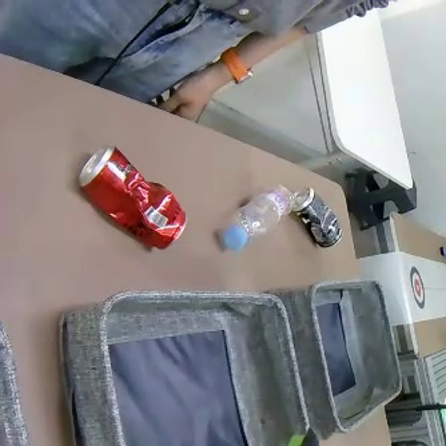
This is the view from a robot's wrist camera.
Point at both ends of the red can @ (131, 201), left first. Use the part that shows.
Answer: (85, 164) and (178, 237)
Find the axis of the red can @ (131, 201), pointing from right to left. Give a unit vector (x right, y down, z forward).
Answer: [-0.64, -0.54, -0.55]
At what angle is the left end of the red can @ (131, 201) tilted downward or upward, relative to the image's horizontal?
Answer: 38 deg up
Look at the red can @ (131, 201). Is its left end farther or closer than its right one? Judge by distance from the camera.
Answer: closer
